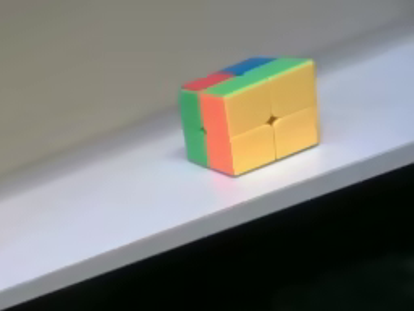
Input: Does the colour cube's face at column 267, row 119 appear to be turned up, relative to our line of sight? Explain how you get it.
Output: Normal (right, down, forward): (0.50, 0.25, -0.83)
Result: no
